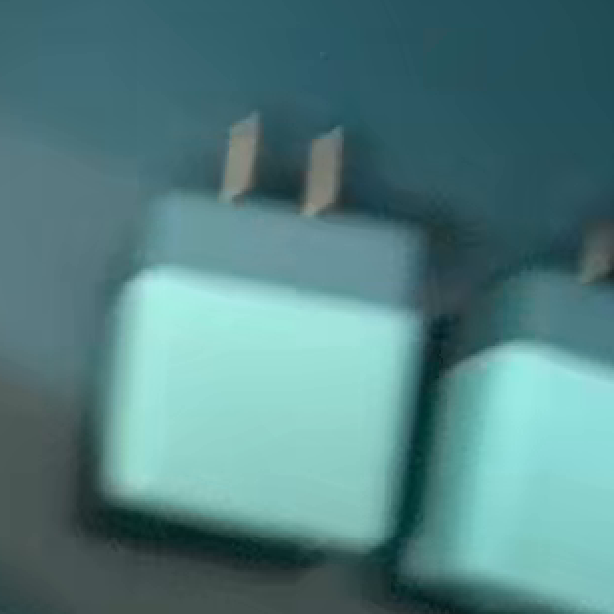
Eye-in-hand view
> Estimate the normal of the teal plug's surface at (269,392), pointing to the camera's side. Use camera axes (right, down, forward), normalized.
(0.33, -0.18, -0.93)
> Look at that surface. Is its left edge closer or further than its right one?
closer
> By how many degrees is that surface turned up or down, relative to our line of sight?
8 degrees up
